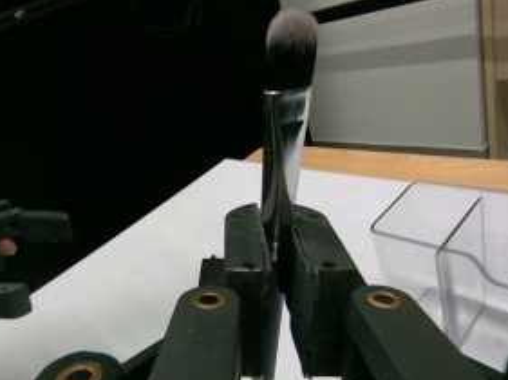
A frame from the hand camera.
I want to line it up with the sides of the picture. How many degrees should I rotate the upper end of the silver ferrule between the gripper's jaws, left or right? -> Turn it 5 degrees left
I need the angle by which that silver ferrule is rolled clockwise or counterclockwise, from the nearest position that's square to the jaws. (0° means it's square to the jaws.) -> 1 degree clockwise
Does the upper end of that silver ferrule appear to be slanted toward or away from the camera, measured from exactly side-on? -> Toward the camera
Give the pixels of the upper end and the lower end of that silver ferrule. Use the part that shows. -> (288, 86) and (274, 259)
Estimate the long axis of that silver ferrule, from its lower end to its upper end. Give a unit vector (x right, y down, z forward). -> [0.04, -0.91, -0.42]
